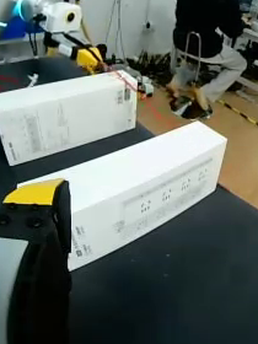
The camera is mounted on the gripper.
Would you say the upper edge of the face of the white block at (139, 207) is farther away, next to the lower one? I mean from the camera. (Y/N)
N
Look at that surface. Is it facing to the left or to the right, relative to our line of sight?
Right.
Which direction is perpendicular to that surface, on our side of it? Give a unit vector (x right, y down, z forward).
(0.54, 0.58, -0.61)
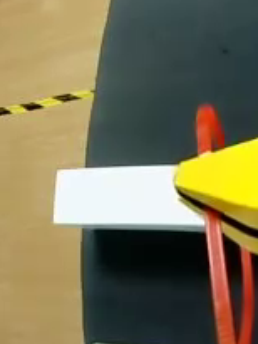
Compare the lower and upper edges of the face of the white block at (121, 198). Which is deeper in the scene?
Upper.
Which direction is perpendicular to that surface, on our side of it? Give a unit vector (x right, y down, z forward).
(-0.34, -0.23, -0.91)
